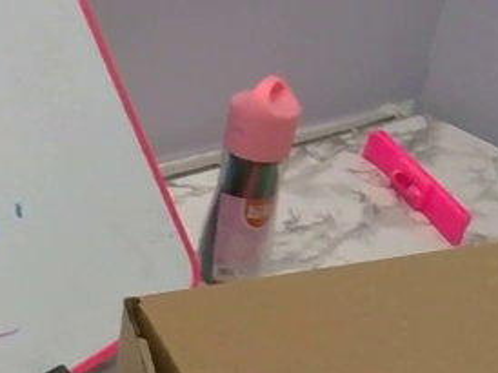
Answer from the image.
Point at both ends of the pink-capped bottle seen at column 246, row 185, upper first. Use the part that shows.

column 271, row 75 and column 224, row 286

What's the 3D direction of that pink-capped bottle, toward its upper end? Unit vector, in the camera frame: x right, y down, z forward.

(0.19, -0.90, -0.40)

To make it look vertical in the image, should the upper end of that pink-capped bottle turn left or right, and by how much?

turn it left by 13 deg

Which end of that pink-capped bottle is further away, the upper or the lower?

lower

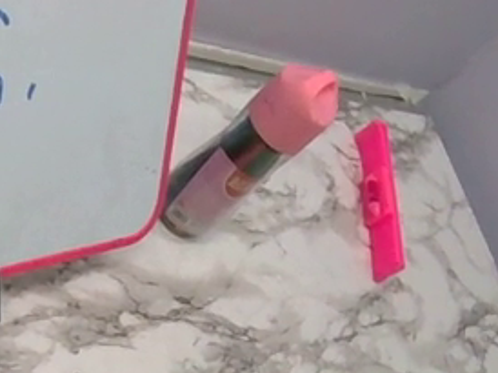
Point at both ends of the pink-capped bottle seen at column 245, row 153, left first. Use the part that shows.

column 165, row 226 and column 333, row 73

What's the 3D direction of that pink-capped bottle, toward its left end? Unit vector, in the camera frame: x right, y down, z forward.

(-0.66, 0.55, 0.50)

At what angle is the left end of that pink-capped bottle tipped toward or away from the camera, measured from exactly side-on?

away by 30 deg

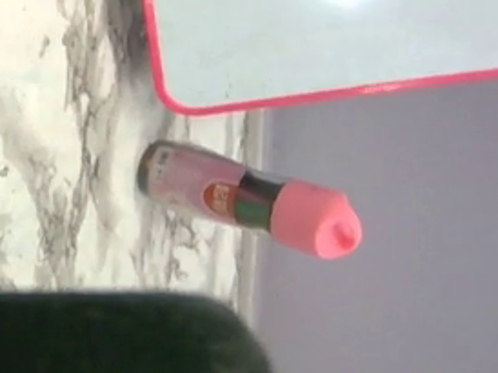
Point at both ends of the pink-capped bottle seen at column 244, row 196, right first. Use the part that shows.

column 362, row 236 and column 140, row 161

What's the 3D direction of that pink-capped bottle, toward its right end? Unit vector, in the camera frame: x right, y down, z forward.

(0.88, 0.28, -0.38)

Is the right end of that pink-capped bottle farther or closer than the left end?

closer

